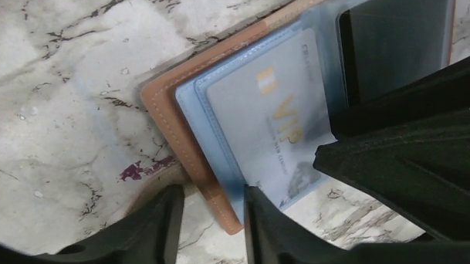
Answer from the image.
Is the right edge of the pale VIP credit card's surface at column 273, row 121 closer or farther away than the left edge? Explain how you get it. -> Normal (right, down, forward): [0.43, 0.39, -0.81]
Result: Farther away.
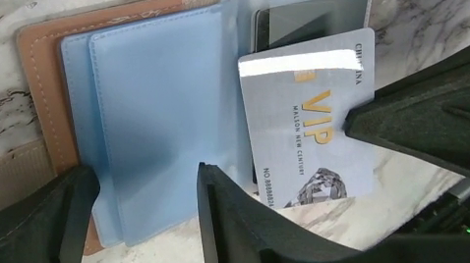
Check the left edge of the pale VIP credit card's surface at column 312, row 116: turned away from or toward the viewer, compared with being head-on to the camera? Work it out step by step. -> Normal (right, down, forward): [0.18, 0.48, -0.86]
Result: Toward.
